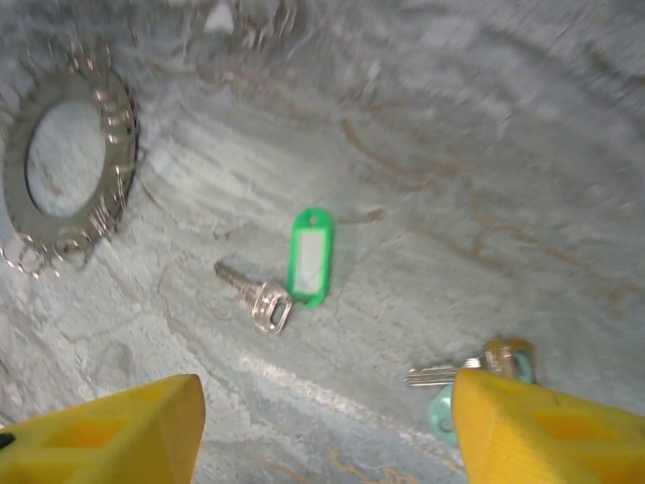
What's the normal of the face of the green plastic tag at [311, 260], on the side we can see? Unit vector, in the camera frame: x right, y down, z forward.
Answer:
(-0.43, -0.09, -0.90)
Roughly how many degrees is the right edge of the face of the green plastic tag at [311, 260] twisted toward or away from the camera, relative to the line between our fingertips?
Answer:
toward by 25°
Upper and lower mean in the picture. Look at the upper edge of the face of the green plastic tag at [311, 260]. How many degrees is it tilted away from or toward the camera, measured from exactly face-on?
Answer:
away by 3°
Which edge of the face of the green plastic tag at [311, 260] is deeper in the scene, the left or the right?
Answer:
left
